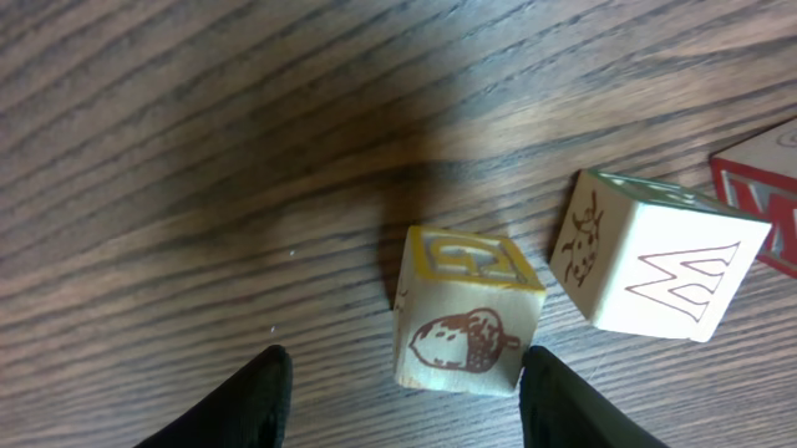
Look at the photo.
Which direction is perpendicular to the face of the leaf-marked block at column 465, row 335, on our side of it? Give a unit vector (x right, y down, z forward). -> x=0.01, y=0.27, z=-0.96
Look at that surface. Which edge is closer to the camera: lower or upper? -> The upper edge.
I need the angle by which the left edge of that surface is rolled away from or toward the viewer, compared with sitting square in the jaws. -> 1° toward the viewer.
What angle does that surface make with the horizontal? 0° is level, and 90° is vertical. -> 6°.
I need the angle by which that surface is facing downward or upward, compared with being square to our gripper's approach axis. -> 11° upward.
